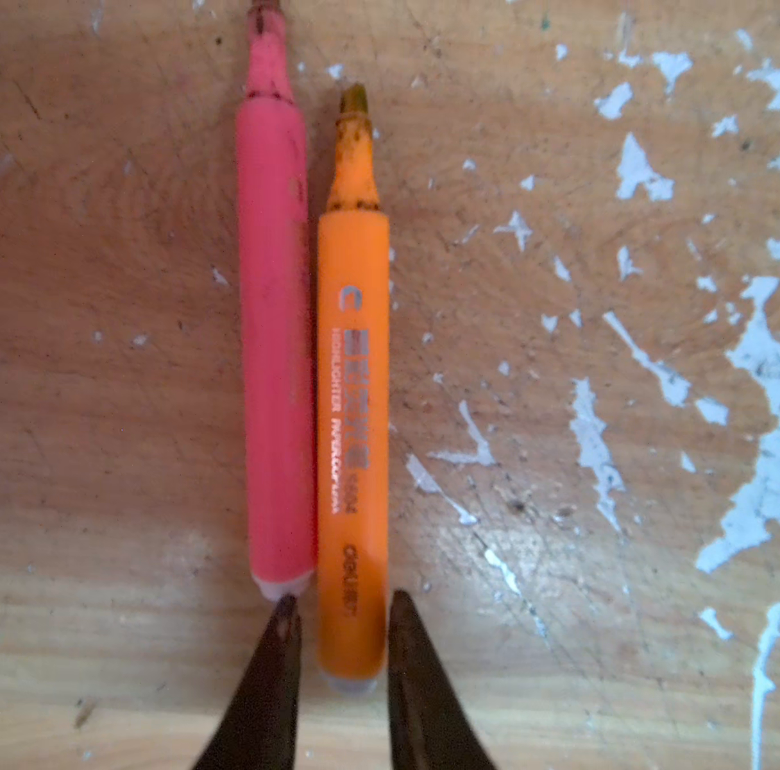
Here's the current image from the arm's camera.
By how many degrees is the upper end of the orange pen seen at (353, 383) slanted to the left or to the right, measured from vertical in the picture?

Right by 1 degree

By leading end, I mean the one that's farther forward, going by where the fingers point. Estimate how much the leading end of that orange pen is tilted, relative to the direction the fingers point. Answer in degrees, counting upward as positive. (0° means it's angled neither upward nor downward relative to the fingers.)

65

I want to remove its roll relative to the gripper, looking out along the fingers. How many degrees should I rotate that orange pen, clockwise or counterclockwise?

Turn it CCW by 1 degree

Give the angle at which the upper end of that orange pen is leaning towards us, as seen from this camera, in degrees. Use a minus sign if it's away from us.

5

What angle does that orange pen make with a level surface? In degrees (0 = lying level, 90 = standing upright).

2 degrees

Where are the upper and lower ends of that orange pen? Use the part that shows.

(357, 85) and (350, 692)

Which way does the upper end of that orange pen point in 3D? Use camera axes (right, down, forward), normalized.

[0.02, -1.00, -0.07]

